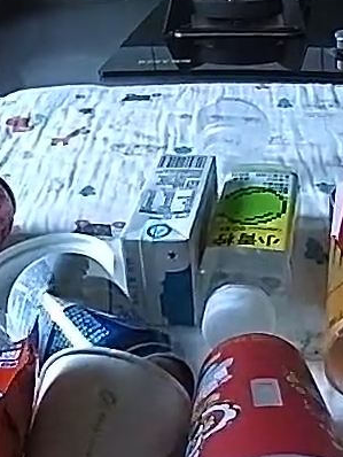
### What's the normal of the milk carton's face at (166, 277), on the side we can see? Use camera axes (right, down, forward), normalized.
[-0.13, 0.54, -0.83]

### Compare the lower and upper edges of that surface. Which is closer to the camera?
The upper edge

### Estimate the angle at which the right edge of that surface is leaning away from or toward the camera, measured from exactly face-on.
Toward the camera by 10°

